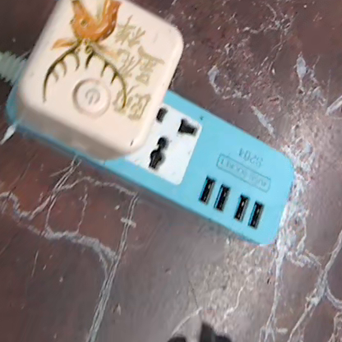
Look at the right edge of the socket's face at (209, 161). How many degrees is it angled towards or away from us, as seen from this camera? 21° away from us.
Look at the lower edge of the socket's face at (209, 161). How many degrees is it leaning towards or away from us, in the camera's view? 3° towards us.
